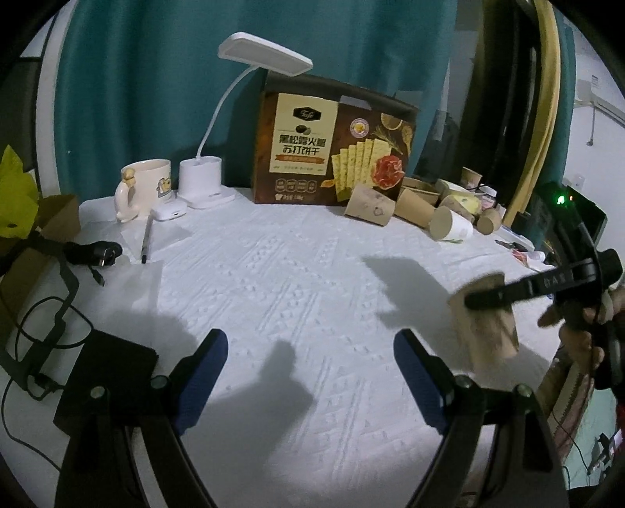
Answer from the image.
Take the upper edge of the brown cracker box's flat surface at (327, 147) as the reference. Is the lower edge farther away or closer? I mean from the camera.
farther away

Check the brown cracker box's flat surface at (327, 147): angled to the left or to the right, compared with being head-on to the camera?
to the right

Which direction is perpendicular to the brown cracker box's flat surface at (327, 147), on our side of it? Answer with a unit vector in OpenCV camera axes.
(0.30, 0.55, -0.78)

